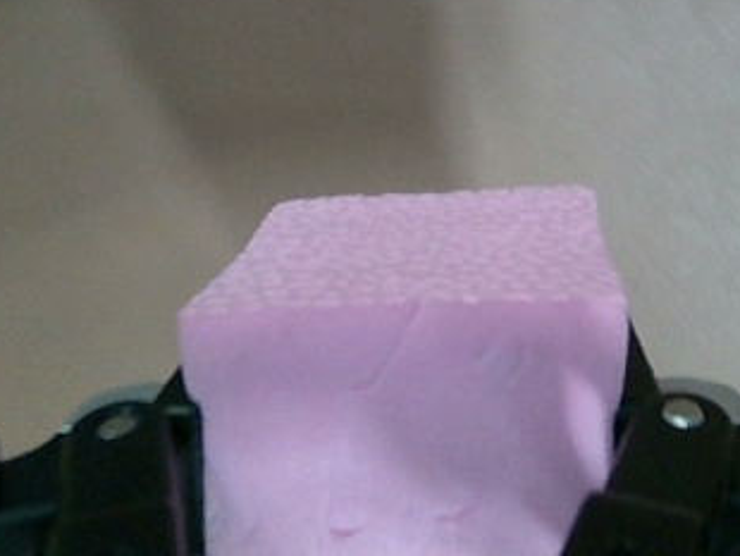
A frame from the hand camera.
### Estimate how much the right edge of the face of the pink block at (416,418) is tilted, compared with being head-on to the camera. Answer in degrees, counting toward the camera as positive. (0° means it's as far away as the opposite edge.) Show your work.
Normal (right, down, forward): x=-0.13, y=0.26, z=-0.96
Result: 5

